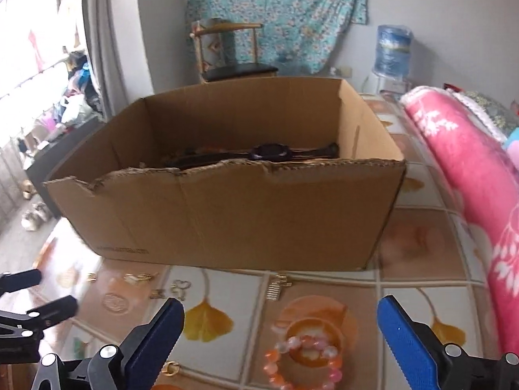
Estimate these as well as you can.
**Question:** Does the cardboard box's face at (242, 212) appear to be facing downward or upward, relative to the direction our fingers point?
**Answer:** Down.

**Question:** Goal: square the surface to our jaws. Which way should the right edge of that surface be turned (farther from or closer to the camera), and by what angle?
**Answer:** Turn it 3° farther from the camera.

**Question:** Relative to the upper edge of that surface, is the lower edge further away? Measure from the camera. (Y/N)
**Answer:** Y

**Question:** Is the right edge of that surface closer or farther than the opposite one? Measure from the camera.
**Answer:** Closer.

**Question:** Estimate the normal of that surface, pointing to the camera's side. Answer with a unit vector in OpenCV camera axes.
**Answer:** [-0.11, 0.66, -0.74]

